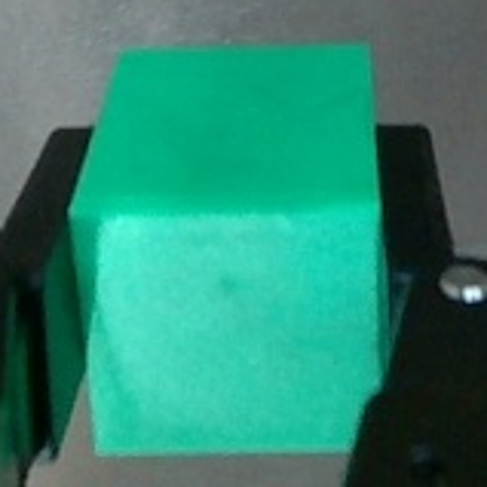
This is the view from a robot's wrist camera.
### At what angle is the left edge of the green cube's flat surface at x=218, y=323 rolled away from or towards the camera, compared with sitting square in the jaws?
2 degrees away

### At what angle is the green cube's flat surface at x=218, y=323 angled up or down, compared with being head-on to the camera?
42 degrees down

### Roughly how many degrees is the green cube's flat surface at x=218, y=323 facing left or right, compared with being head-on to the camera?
7 degrees left

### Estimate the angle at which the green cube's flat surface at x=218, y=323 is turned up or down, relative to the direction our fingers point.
9 degrees down

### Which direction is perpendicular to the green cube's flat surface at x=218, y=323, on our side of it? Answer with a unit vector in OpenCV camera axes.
x=-0.07, y=0.62, z=-0.78

